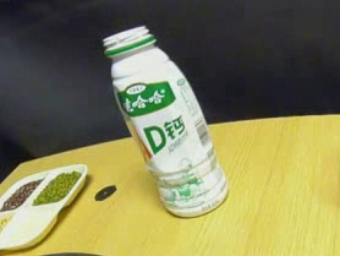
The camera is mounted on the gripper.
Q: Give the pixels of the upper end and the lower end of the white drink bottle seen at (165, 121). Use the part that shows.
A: (123, 32) and (206, 214)
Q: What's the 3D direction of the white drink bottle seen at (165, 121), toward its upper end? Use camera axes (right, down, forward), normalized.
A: x=-0.34, y=-0.90, z=-0.27
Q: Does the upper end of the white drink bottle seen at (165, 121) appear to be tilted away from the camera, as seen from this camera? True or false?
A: False
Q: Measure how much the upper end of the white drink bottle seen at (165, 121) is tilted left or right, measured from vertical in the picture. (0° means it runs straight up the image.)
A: 24° left
